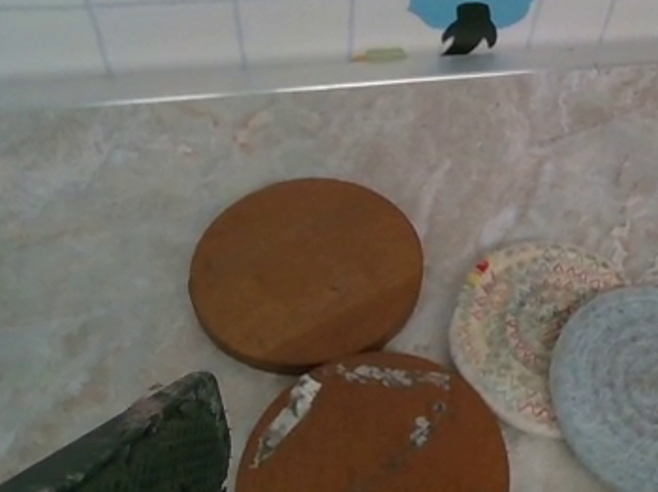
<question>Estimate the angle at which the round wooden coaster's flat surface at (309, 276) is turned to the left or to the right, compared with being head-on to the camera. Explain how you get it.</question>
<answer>Normal (right, down, forward): x=-0.02, y=-0.59, z=-0.81
Result: 3 degrees left</answer>
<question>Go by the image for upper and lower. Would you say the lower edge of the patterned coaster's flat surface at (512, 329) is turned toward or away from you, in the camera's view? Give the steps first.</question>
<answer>Normal (right, down, forward): x=0.06, y=-0.53, z=-0.84
Result: Toward</answer>
